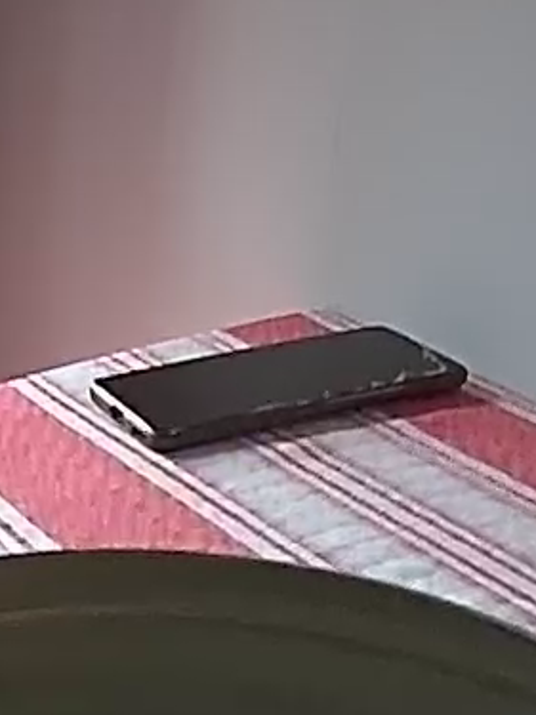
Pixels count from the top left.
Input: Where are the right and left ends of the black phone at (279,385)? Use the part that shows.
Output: (463,352) and (97,424)
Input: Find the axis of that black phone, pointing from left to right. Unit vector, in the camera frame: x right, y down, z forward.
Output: [0.88, -0.15, 0.45]
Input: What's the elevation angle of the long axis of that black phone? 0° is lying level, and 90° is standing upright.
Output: 1°.
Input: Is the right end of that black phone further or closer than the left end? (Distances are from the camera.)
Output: Further.
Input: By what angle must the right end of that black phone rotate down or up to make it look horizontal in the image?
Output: Turn it down by 11°.
